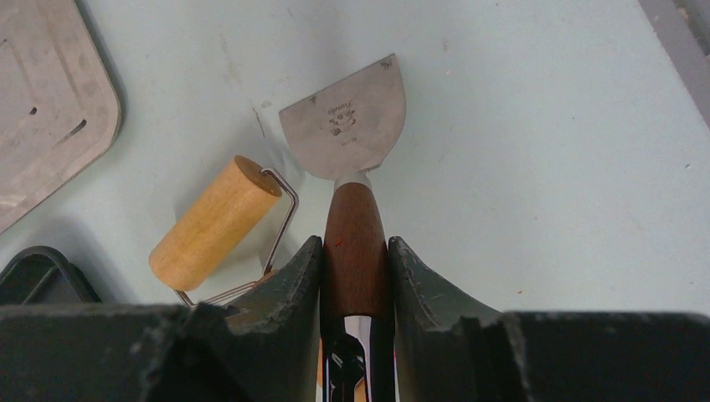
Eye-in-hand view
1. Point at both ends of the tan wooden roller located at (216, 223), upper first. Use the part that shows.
(264, 170) and (163, 283)
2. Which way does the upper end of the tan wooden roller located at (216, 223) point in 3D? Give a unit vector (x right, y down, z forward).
(0.69, -0.71, -0.14)
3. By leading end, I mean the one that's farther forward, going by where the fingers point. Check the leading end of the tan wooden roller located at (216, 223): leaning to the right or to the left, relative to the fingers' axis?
right
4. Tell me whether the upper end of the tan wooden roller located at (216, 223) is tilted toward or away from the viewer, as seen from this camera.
toward
